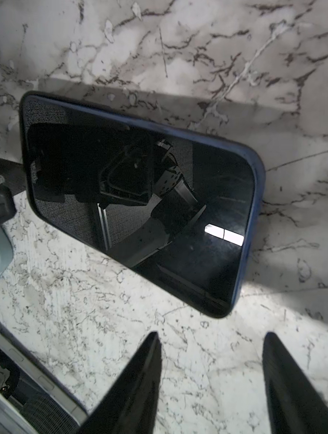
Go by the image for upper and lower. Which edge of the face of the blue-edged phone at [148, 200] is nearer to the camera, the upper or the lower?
upper

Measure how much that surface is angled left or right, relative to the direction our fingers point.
left by 28°

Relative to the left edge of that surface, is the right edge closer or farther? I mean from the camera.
closer

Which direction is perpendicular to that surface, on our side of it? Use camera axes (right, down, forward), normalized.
x=-0.61, y=0.28, z=-0.74

